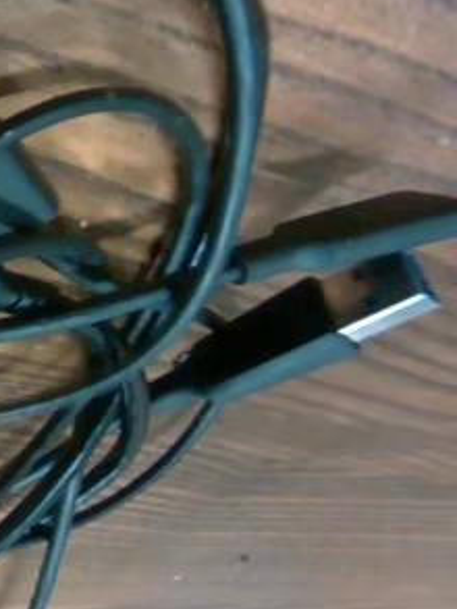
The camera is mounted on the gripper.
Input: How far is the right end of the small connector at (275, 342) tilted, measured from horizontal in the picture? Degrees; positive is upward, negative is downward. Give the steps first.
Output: Ends: right (423, 270); left (153, 402)
Result: 26
